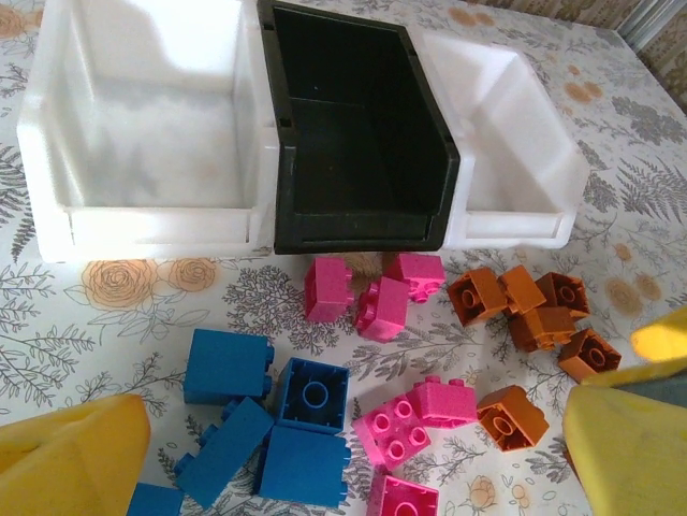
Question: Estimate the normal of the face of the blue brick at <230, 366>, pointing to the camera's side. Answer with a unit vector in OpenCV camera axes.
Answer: x=0.28, y=-0.49, z=-0.82

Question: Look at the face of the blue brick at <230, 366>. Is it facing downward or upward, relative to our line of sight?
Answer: up

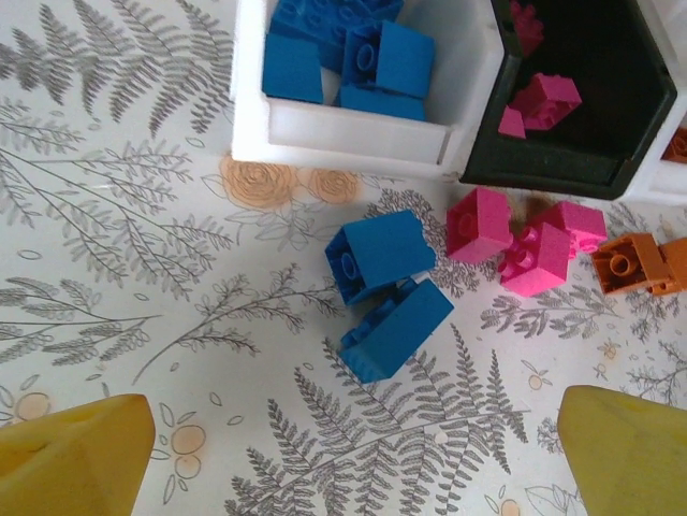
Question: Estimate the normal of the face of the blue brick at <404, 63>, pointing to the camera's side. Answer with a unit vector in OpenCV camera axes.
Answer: x=0.53, y=0.16, z=-0.83

